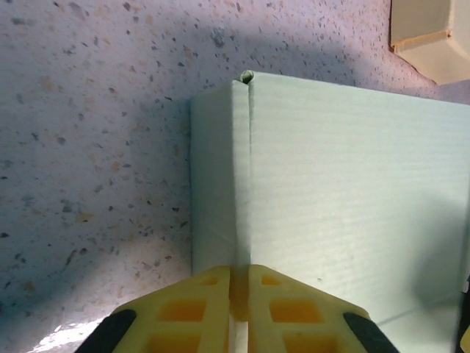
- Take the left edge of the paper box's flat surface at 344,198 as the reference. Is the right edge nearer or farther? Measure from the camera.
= Farther.
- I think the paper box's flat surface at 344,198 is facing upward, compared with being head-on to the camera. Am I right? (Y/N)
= N
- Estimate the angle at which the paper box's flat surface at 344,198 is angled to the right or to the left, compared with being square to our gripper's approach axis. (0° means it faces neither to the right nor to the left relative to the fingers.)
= To the right by 30°.
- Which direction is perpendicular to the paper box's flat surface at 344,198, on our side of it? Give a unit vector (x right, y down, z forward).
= x=0.46, y=0.11, z=-0.88
